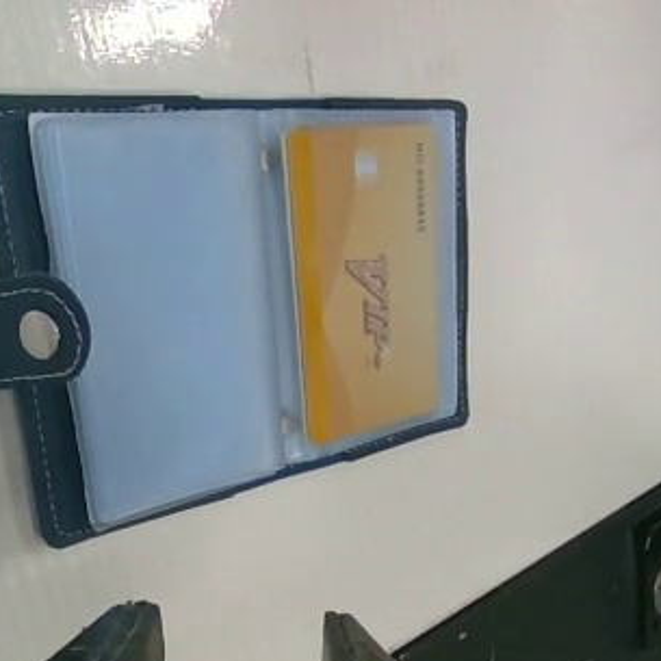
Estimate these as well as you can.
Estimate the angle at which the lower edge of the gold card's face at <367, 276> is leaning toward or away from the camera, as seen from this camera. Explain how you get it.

Normal (right, down, forward): x=0.65, y=0.06, z=-0.75
Result: 1 deg away from the camera.

